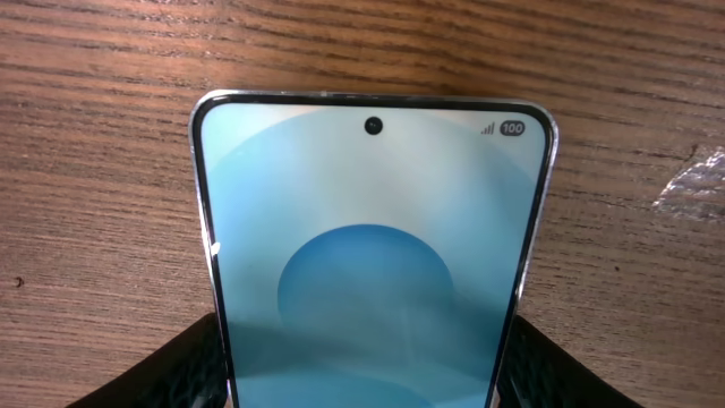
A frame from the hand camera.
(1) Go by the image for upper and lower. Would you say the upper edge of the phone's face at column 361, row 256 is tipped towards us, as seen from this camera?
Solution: yes
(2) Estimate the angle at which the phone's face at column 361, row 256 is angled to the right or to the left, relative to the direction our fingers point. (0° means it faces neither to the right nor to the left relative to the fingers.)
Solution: 1° to the right
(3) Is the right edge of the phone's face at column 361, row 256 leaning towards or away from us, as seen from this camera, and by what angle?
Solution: 0°
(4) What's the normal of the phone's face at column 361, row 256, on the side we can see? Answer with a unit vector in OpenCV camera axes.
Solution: [0.01, 0.34, -0.94]
